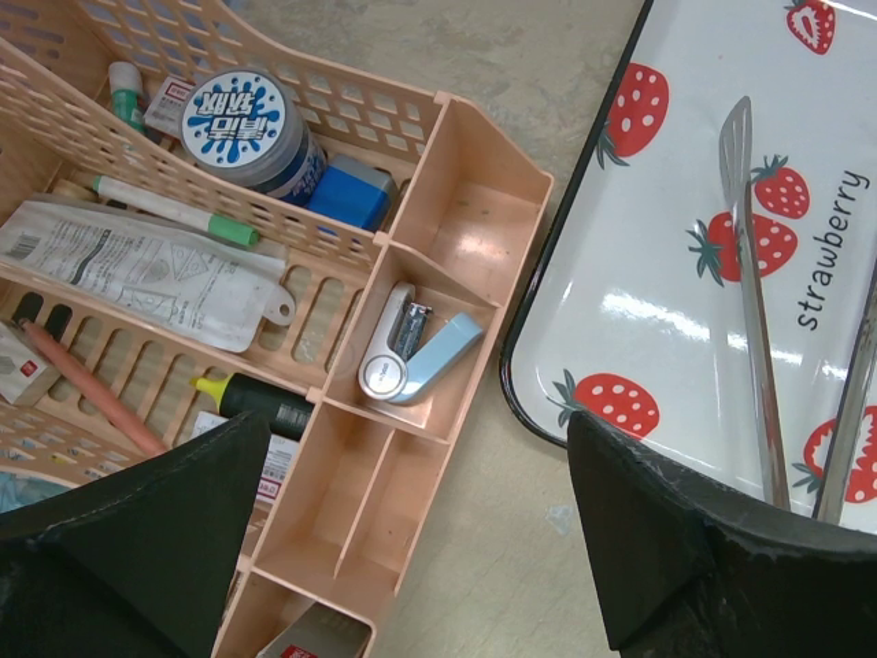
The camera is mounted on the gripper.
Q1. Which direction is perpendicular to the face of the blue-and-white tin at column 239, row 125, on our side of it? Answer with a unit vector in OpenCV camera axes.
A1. (-0.08, -0.20, -0.98)

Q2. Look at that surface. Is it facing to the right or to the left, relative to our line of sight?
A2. left

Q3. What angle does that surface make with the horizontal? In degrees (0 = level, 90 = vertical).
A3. 0°

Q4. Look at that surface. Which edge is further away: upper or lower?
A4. the upper edge

